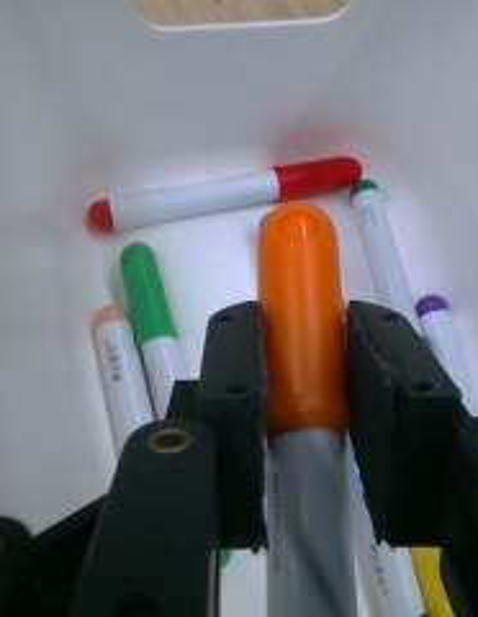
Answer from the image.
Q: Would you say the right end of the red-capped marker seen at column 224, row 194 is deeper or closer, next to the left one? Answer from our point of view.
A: Deeper
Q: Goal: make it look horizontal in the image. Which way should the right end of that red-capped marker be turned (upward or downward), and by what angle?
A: Turn it downward by 10°
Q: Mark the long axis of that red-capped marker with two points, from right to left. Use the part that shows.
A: column 361, row 169 and column 87, row 219
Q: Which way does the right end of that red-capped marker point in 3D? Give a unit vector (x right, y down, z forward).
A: [0.96, -0.22, 0.18]
